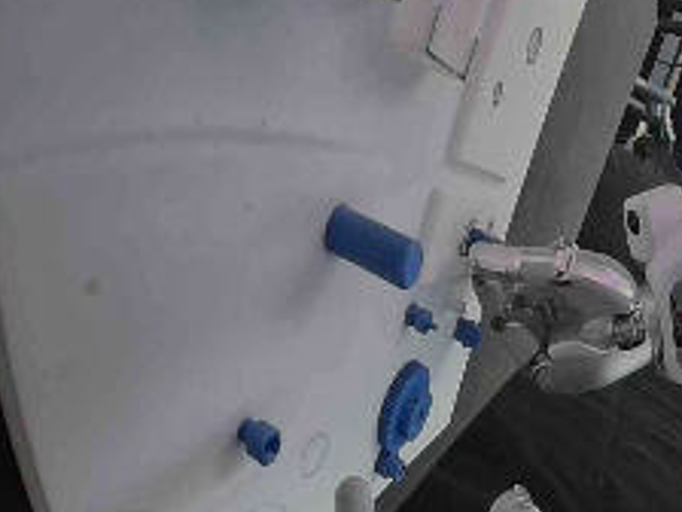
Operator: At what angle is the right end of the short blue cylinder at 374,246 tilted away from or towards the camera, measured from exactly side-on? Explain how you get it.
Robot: Ends: right 420,269; left 327,225
Axis, left to right (right, down, forward): x=0.76, y=0.31, z=-0.57
Result: Towards by 31 deg.
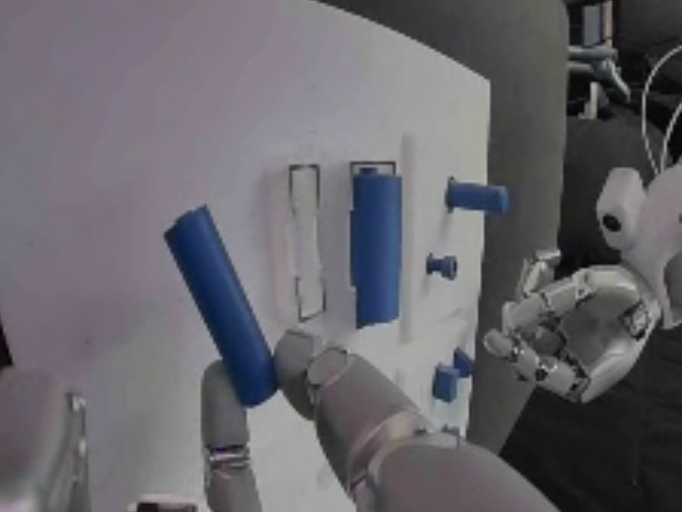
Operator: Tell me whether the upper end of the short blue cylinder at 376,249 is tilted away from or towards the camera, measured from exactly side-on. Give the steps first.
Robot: Ends: upper 377,172; lower 374,325
Axis, lower to upper (right, down, forward): x=-0.01, y=-0.98, z=-0.17
Result: Towards.
